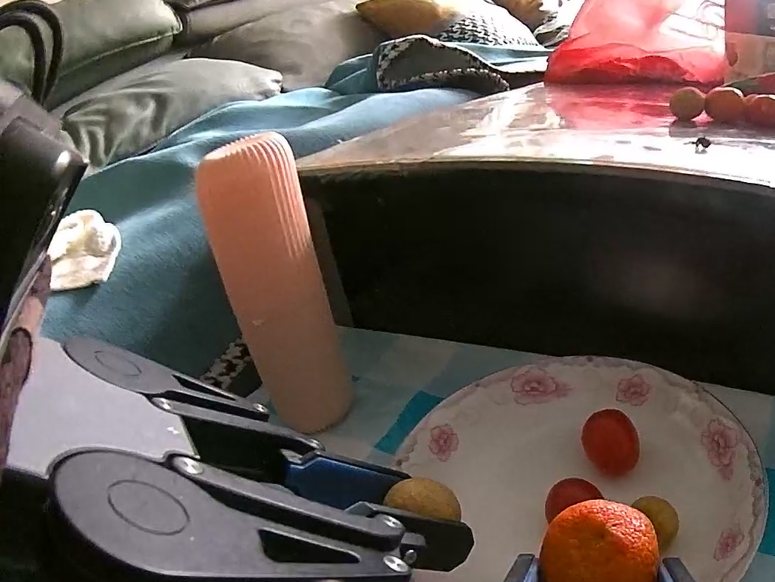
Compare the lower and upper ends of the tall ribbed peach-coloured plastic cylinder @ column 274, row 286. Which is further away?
lower
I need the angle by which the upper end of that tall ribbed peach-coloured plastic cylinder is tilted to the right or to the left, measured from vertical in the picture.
left by 17 degrees
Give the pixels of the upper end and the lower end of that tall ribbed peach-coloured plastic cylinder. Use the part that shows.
column 235, row 140 and column 326, row 430
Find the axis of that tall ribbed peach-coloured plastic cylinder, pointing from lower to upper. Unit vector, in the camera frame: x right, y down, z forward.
x=-0.21, y=-0.88, z=-0.43
